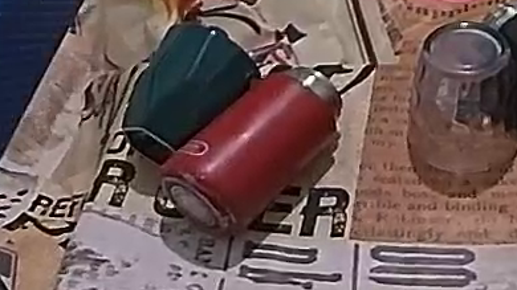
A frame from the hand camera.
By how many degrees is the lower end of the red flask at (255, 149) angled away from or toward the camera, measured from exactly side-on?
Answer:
26 degrees toward the camera
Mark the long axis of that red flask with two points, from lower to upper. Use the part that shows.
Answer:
(184, 218) and (325, 77)
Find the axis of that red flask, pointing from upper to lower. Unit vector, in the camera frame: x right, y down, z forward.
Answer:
(-0.61, 0.66, -0.43)
